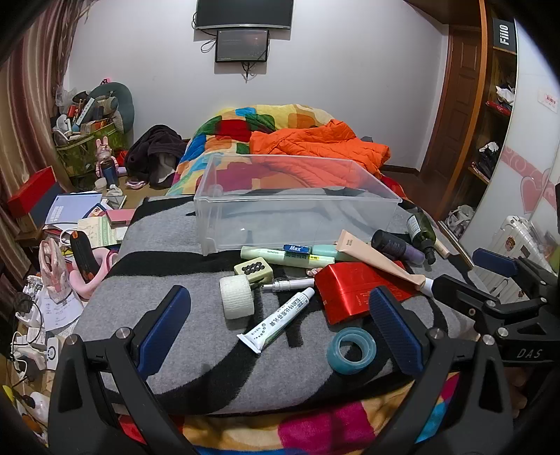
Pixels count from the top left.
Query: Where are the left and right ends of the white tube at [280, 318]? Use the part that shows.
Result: [247, 347] and [312, 288]
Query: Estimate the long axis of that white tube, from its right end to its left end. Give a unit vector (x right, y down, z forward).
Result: (-0.69, 0.44, -0.58)
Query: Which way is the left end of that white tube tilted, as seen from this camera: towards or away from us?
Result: Towards
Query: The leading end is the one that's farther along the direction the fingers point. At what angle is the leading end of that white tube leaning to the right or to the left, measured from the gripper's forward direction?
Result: Right by 46 deg
